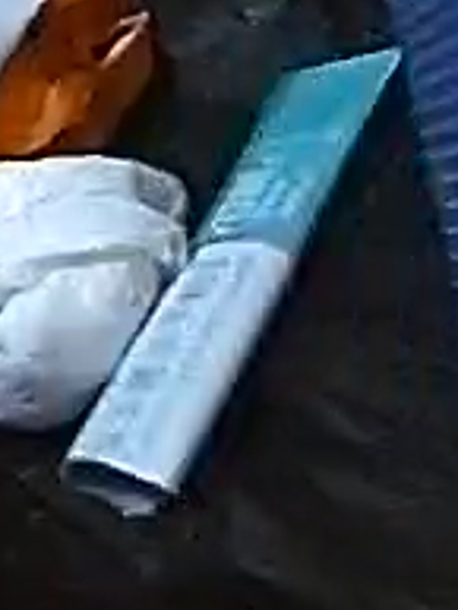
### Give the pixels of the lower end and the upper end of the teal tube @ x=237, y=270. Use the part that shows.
x=107, y=500 and x=360, y=35

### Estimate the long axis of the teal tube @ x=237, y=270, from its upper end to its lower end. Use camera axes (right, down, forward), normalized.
x=-0.36, y=0.70, z=-0.61

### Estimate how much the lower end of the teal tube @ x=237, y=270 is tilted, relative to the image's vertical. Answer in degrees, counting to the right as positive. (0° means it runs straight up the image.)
-29

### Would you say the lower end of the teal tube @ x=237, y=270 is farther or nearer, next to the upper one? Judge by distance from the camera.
Nearer.

